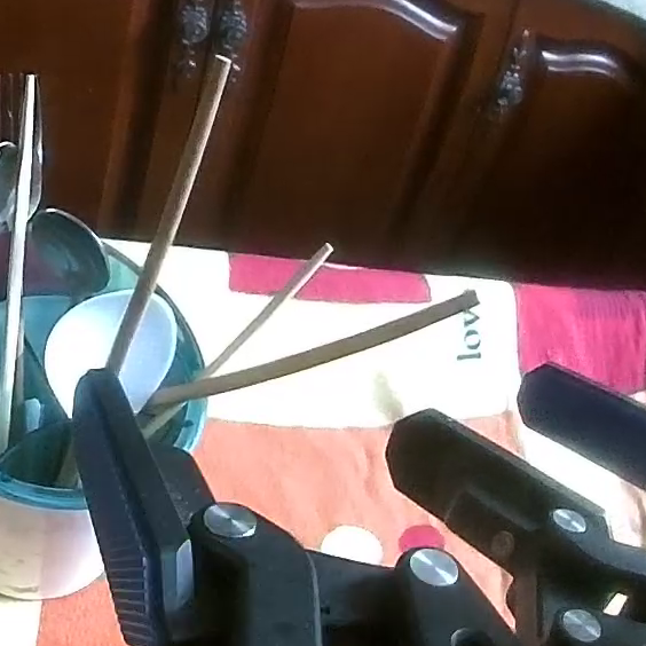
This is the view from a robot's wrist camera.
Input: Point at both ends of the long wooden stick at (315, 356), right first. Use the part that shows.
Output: (477, 299) and (148, 404)
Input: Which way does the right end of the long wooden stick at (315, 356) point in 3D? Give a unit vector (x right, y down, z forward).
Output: x=0.82, y=-0.27, z=-0.51
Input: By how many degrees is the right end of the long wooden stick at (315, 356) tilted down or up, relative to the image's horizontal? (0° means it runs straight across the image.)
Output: 18 degrees up
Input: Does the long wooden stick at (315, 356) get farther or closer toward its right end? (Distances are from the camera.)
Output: closer
